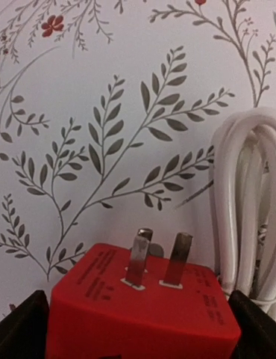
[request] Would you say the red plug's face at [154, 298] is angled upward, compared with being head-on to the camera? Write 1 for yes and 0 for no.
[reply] 1
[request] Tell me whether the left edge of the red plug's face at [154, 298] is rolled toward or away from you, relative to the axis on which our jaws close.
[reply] toward me
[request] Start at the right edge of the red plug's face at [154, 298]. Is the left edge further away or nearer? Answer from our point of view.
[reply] nearer
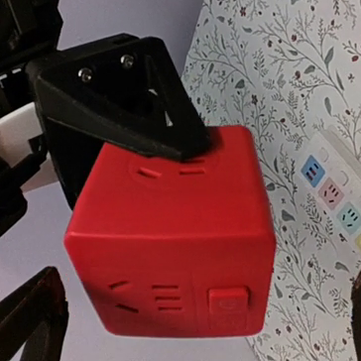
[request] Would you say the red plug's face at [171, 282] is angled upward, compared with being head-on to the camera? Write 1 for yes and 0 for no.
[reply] 0
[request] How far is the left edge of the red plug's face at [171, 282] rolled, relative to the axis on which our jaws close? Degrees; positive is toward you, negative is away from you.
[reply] 2
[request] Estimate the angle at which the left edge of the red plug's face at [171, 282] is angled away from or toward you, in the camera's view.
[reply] 4° away from me
